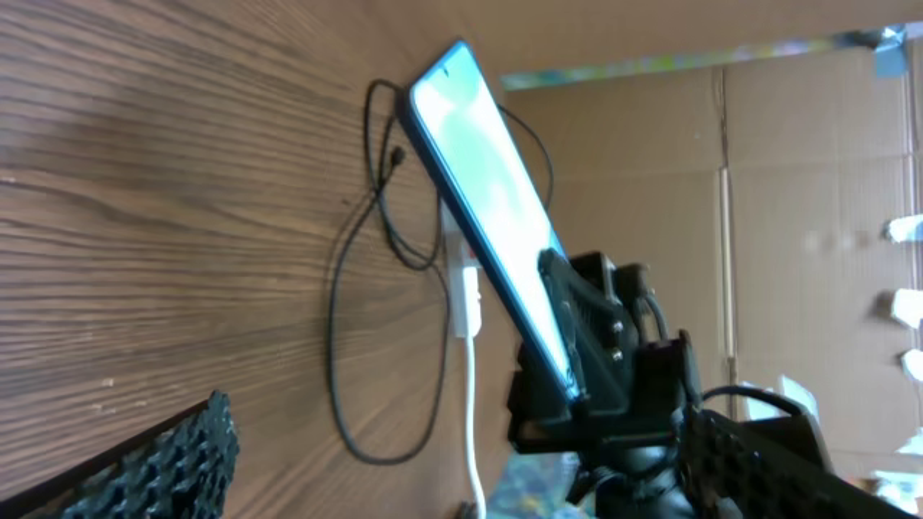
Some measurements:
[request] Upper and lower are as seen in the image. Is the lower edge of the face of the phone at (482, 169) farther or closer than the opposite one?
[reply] closer
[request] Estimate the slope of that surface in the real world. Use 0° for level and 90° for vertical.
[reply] 16 deg
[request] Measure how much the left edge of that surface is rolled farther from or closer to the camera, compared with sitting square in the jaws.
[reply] closer by 58 deg
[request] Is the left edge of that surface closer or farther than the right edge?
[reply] closer
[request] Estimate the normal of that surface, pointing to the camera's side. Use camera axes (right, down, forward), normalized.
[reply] x=0.85, y=-0.17, z=-0.50
